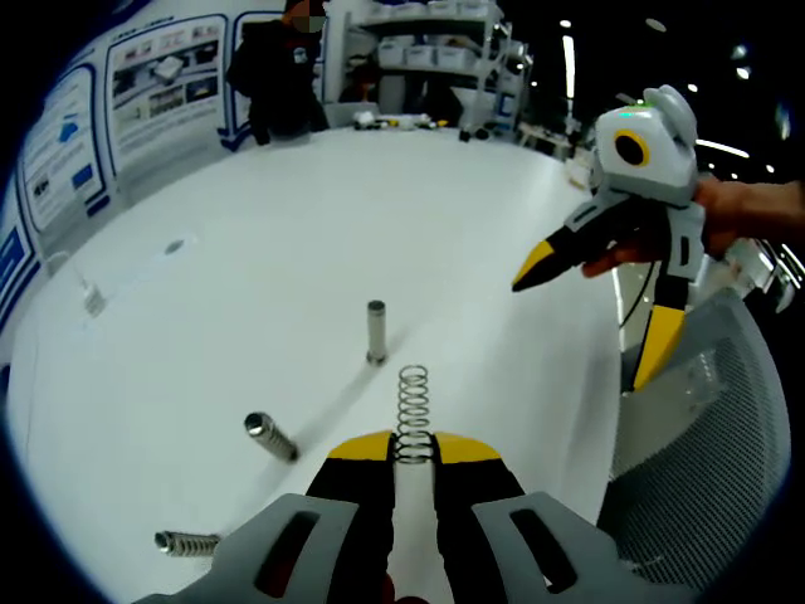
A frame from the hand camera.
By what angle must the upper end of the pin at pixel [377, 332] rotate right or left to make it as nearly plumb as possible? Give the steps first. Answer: Ends: upper [376, 300]; lower [377, 365]
Axis, lower to upper (right, down, forward): x=0.06, y=-0.71, z=-0.70
Up: x=0.08, y=-0.71, z=-0.70
Result: Turn it right by 1°.
